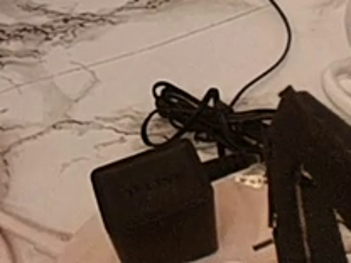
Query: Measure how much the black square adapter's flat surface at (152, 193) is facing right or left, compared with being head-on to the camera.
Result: left by 11°
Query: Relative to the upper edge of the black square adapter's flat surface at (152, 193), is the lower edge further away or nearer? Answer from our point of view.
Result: nearer
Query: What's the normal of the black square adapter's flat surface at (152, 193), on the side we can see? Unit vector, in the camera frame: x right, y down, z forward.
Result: x=-0.15, y=-0.53, z=-0.84
